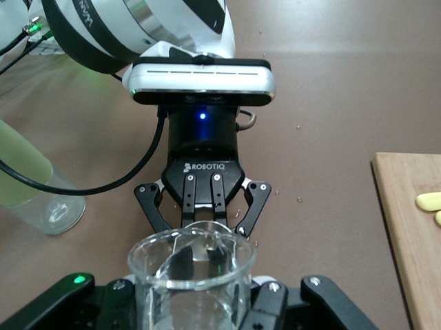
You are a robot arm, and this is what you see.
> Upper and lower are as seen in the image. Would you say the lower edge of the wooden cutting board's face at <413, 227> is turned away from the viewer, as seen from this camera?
No
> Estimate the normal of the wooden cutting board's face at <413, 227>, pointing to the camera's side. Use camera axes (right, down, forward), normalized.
(-0.13, -0.60, -0.79)
